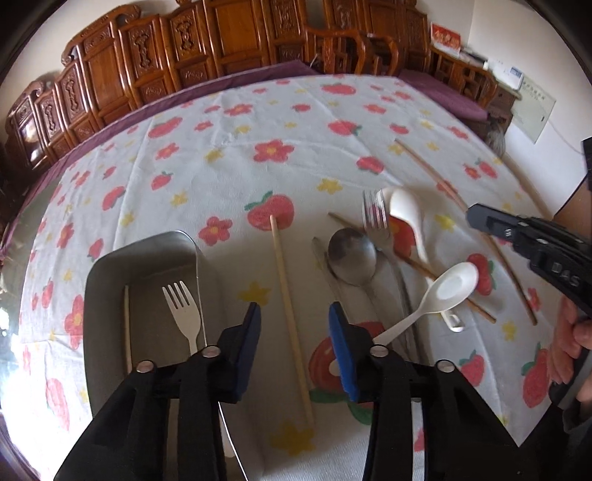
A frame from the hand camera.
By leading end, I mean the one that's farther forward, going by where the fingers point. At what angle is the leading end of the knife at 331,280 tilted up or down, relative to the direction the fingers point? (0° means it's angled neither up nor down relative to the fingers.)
Up by 45°

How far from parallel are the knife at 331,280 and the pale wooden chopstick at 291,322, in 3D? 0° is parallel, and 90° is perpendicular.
9°

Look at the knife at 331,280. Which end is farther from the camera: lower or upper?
Upper

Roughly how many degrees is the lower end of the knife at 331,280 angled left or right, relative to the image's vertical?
Right by 25°

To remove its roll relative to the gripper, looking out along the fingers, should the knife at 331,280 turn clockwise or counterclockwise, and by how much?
Turn it clockwise by 27°

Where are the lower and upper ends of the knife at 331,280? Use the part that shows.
350,322 and 312,238

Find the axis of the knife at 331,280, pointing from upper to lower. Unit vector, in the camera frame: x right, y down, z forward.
(0.34, 0.79, -0.51)

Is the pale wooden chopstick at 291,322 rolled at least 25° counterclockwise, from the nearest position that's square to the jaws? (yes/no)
No

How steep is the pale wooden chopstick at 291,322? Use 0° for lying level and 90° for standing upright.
0°

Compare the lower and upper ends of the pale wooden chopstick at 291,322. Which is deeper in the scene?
Upper

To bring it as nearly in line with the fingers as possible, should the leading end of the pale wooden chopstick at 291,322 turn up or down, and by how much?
Turn it down by 46°

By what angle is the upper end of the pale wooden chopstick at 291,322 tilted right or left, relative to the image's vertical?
Left by 11°

